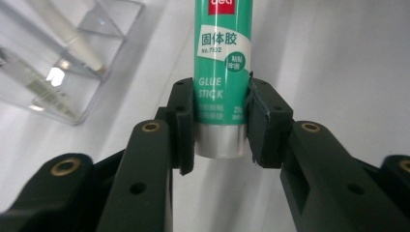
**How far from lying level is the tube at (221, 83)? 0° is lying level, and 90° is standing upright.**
23 degrees

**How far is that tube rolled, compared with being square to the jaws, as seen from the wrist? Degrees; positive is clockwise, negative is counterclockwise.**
3

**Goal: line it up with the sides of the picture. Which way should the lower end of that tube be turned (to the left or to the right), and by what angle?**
turn it right by 4 degrees

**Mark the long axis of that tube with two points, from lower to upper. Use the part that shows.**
(217, 158) and (227, 0)

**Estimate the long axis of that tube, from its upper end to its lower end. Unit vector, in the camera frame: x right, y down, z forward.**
x=-0.06, y=0.99, z=0.10

